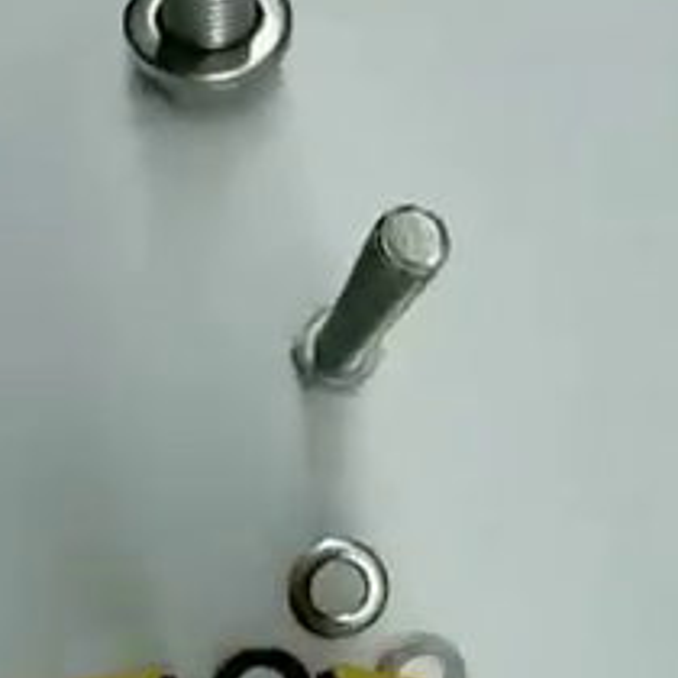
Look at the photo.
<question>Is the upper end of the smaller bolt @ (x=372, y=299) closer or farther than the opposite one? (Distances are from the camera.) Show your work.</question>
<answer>Ends: upper (x=433, y=212); lower (x=310, y=386)
Axis, lower to upper (right, down, forward): (0.19, -0.28, -0.94)
Result: closer</answer>
